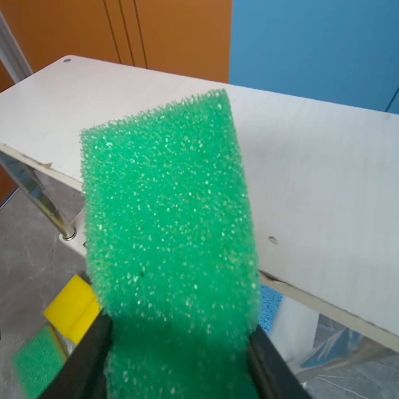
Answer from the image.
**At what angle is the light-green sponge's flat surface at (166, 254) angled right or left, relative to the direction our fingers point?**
10° left

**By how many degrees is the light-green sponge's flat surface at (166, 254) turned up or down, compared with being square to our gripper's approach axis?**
40° up

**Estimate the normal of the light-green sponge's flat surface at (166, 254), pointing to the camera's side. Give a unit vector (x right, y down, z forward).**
x=-0.05, y=-0.15, z=-0.99

